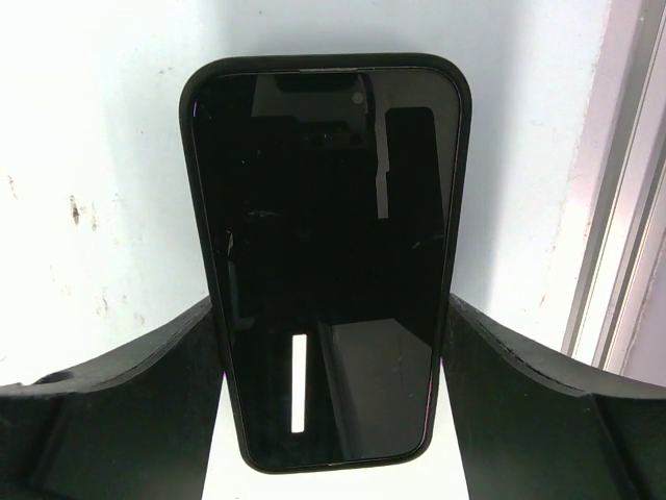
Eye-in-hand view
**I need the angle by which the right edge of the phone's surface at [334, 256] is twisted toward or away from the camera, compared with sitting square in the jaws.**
5° away.

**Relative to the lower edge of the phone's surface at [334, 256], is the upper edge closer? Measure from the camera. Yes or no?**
Yes.

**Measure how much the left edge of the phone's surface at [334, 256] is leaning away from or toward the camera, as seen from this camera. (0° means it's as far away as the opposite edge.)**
5° toward.

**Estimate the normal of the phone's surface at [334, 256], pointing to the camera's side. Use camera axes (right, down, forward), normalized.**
[0.07, 0.37, -0.93]

